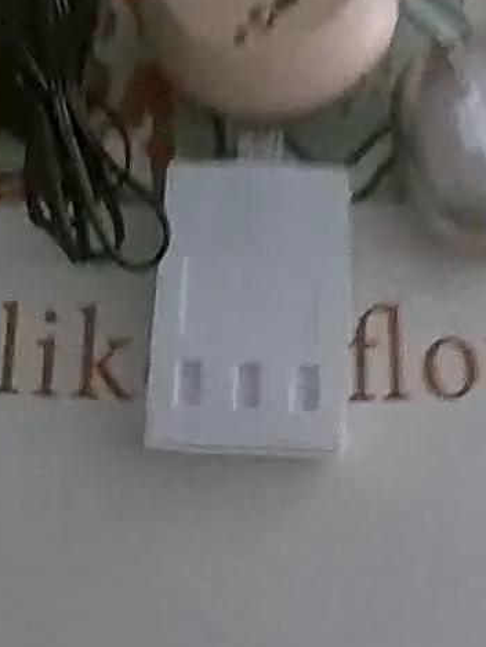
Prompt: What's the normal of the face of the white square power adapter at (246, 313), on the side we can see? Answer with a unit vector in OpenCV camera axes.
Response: x=-0.02, y=-0.22, z=-0.98

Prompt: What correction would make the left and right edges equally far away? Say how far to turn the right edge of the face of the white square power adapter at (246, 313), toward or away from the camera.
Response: turn it away from the camera by 1°

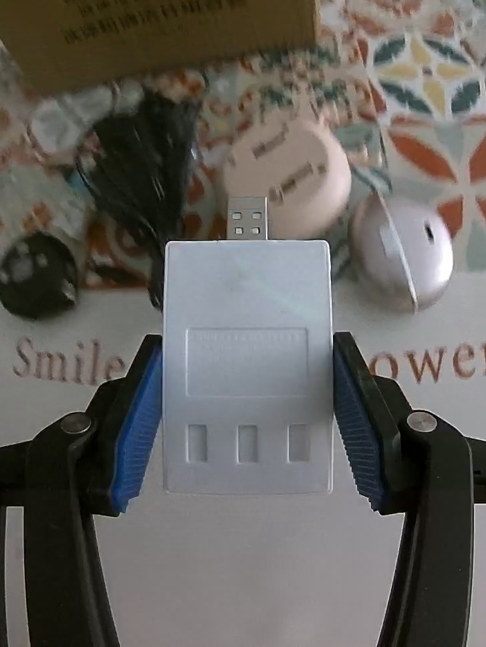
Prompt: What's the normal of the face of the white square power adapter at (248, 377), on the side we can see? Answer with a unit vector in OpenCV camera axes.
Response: x=-0.04, y=-0.09, z=-0.99

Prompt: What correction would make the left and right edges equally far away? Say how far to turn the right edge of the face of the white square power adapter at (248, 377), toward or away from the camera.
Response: turn it away from the camera by 2°

